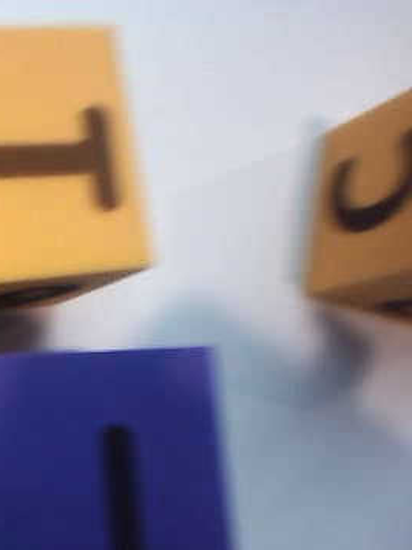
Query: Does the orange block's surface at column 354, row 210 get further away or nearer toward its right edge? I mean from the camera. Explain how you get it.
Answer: Normal (right, down, forward): [-0.83, -0.26, -0.49]
Result: nearer
